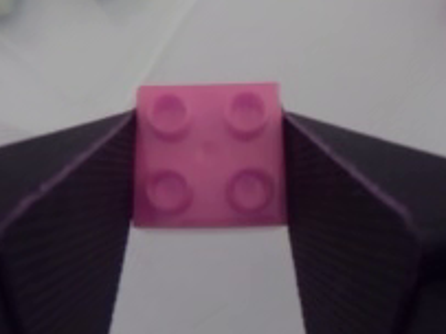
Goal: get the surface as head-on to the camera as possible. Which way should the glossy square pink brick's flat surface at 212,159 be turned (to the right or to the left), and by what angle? Turn it 2 degrees right
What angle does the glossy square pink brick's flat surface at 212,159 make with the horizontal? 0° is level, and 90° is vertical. 17 degrees
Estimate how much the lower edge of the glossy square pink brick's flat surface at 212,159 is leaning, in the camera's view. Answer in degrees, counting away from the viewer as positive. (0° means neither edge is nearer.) -3
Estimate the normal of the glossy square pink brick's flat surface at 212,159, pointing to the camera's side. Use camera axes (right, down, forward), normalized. [-0.02, -0.03, -1.00]
